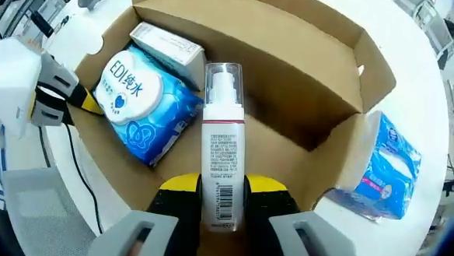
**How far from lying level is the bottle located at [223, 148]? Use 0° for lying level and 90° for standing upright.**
10°.

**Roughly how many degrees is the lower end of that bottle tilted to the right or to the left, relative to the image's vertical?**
To the left by 1°.

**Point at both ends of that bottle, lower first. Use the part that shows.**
[222, 232] and [224, 63]

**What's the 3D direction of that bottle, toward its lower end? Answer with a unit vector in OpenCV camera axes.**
x=0.00, y=1.00, z=-0.06

